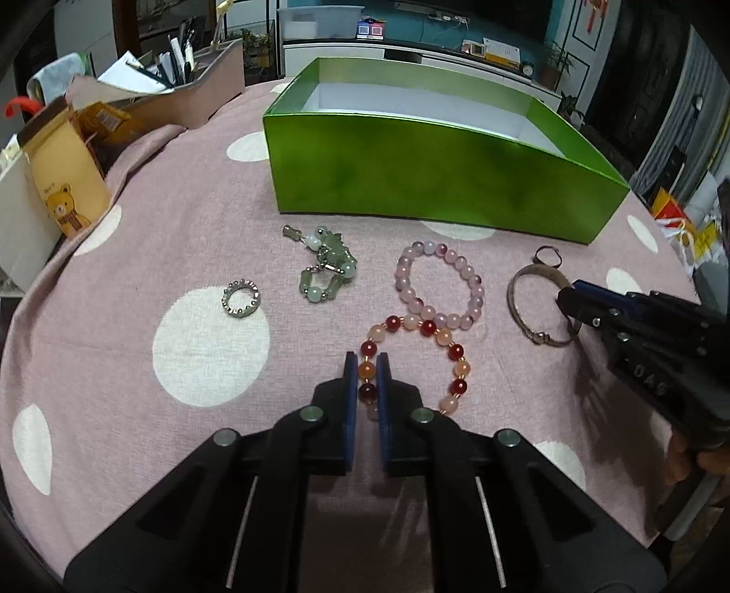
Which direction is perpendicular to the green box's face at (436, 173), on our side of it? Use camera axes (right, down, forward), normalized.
(0.00, 0.86, -0.52)
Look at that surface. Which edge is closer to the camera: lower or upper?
Upper.
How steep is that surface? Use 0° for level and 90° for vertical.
89°.
